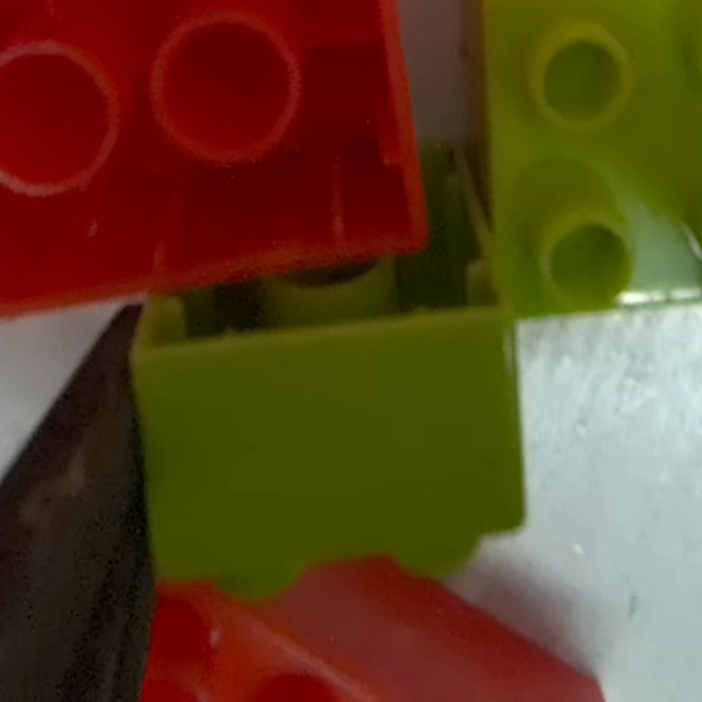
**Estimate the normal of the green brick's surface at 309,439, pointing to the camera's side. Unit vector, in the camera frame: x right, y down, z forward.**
(0.06, 0.51, -0.86)

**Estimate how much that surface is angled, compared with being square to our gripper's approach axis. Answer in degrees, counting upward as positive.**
23

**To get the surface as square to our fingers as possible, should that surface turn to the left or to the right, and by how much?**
Turn it 5 deg to the left.

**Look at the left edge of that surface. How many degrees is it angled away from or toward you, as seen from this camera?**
2 deg toward me.

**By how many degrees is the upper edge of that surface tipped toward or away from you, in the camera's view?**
34 deg toward me.

